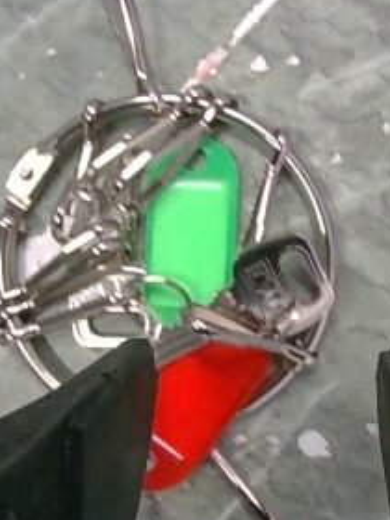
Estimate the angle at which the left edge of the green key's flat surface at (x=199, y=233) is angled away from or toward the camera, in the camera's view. away by 6°
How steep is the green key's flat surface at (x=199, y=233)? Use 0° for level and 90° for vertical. 2°
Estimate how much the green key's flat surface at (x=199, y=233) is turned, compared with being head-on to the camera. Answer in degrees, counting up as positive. 5
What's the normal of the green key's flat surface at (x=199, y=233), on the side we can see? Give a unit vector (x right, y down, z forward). (-0.11, -0.04, -0.99)
